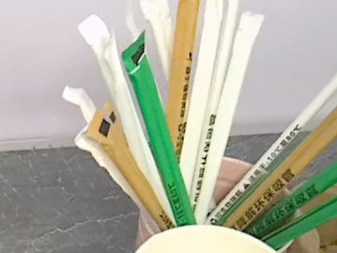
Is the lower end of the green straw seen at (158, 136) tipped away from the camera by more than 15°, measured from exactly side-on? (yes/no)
yes
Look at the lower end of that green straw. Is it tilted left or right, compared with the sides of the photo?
right
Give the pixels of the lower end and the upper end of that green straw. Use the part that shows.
(186, 226) and (129, 40)
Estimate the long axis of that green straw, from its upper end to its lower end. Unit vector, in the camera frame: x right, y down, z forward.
[0.27, 0.77, 0.57]
